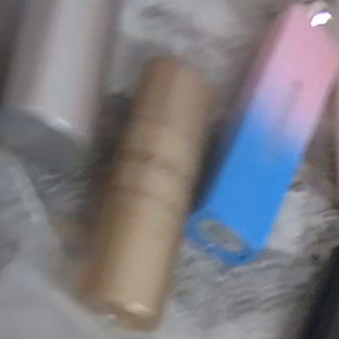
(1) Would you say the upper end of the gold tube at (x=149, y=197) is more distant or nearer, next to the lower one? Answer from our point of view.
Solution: More distant.
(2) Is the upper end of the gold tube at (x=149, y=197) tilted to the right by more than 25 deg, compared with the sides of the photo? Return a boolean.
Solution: False
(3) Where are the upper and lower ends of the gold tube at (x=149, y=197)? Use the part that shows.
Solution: (x=183, y=61) and (x=117, y=322)
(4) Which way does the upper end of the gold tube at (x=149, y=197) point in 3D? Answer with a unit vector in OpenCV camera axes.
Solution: [0.29, -0.86, 0.42]
